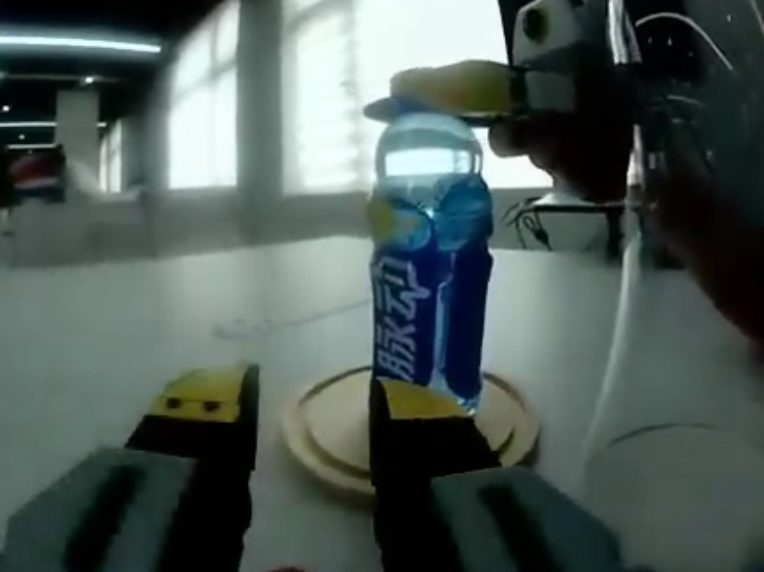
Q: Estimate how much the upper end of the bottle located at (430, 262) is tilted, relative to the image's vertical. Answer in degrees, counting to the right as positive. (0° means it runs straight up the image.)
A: -1
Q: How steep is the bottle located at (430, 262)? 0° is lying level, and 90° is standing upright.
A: 89 degrees
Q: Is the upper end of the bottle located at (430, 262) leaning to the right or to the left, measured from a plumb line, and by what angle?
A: left by 1 degree
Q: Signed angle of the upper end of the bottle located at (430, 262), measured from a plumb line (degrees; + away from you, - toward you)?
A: -1
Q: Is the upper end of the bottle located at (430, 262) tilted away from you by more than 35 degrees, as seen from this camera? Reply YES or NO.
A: NO
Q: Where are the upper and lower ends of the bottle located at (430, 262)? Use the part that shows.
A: (423, 112) and (426, 411)
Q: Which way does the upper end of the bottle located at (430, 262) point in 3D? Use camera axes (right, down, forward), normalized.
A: x=-0.03, y=-0.97, z=-0.25
